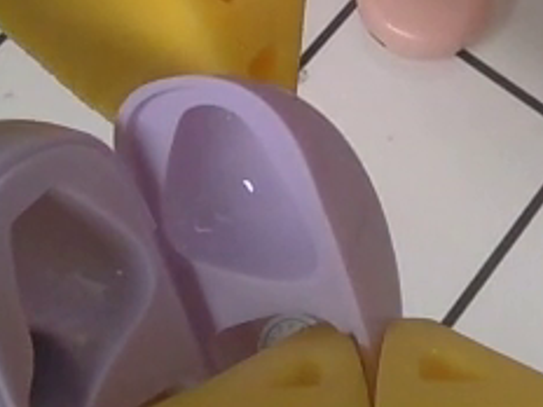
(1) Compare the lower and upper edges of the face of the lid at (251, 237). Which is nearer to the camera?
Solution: upper
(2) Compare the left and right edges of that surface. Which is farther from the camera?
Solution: left
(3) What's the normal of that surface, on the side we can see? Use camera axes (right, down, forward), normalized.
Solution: (-0.45, 0.45, -0.77)
